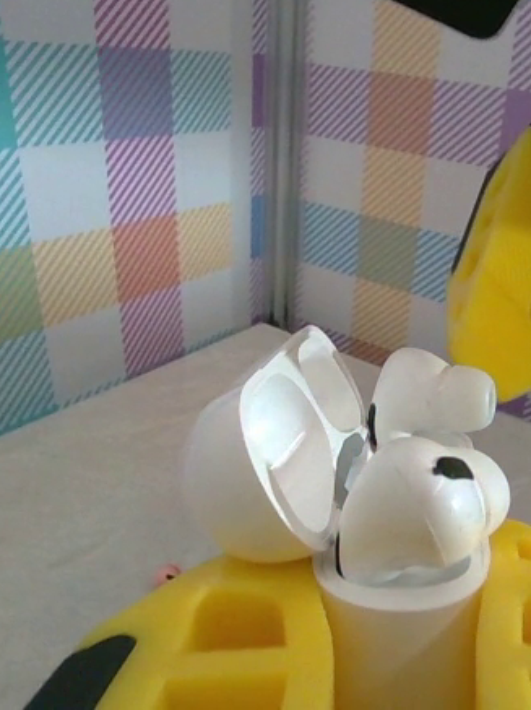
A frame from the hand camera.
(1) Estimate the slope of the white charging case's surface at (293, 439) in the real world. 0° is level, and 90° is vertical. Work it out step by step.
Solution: Normal (right, down, forward): x=0.72, y=-0.39, z=-0.57
Up: x=0.01, y=-0.89, z=-0.45
Result: 52°
